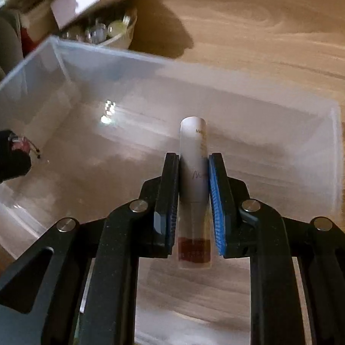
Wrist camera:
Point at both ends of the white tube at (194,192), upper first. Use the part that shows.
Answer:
(192,116) and (195,266)
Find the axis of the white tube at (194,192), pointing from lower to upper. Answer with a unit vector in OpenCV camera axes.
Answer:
(0.02, -0.95, 0.31)
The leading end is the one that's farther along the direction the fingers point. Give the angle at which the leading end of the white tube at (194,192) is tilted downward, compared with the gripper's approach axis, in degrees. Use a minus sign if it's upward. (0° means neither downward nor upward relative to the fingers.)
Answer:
-41
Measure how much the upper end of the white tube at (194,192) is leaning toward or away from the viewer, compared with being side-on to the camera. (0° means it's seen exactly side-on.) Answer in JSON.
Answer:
{"direction": "away", "degrees": 14}
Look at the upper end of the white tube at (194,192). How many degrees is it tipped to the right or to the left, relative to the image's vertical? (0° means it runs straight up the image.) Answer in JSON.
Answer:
{"direction": "left", "degrees": 1}
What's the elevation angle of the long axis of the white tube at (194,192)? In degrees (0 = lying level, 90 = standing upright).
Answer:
7°.
